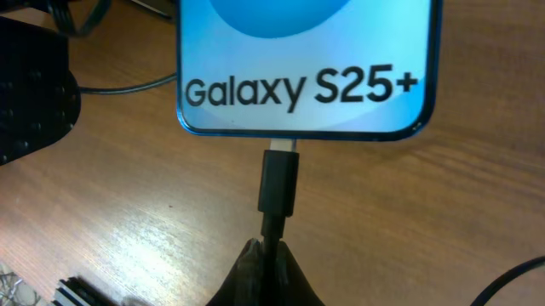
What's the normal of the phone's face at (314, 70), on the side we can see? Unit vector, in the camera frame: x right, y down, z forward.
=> (-0.41, 0.12, -0.90)
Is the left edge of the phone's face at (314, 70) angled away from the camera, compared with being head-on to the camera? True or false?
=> true
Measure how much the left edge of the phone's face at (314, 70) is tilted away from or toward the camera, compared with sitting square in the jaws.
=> away by 24 degrees
